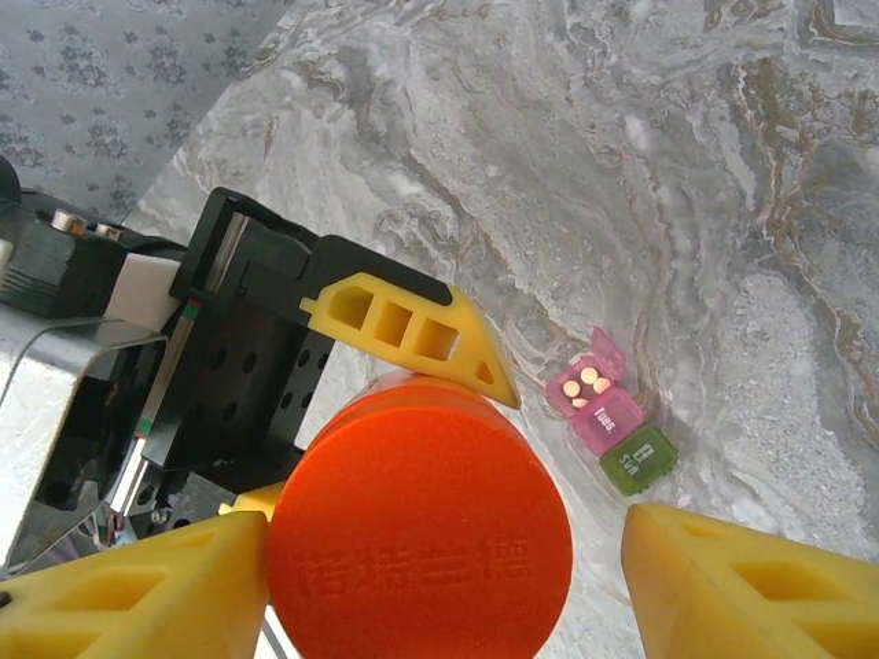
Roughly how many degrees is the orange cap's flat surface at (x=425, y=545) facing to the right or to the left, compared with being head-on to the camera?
0°.
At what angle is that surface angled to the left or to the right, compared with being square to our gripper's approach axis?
2° right.
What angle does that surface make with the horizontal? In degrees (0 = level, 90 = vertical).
29°.
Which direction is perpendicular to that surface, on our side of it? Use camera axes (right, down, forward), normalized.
(0.02, -0.01, -1.00)
